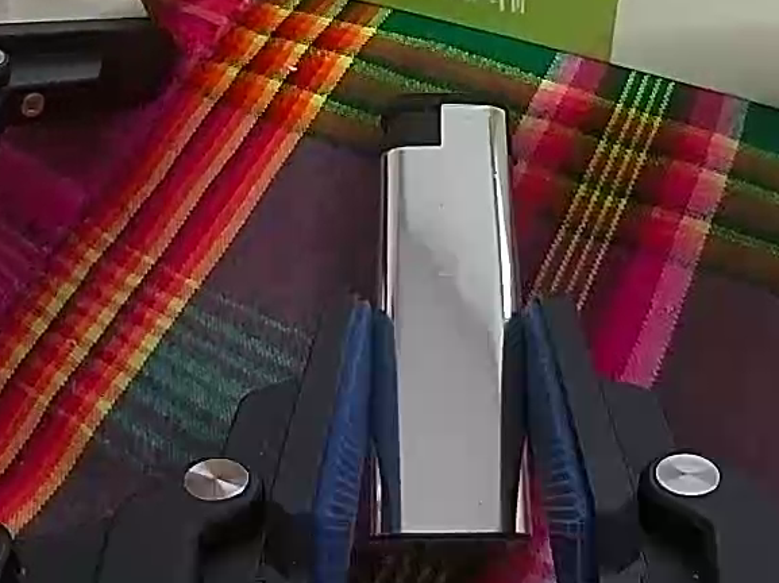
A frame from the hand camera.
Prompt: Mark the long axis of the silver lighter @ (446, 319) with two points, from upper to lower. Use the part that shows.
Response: (444, 97) and (447, 539)

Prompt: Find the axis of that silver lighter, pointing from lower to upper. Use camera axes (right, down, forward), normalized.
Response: (0.03, -0.91, 0.41)

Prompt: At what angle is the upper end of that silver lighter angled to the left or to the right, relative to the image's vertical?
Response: 0 degrees

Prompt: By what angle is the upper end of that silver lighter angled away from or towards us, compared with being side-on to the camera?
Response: away from us by 24 degrees

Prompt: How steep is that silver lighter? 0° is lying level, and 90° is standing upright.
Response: 2 degrees

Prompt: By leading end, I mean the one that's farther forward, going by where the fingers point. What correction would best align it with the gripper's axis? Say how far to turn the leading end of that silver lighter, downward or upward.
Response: turn it downward by 39 degrees

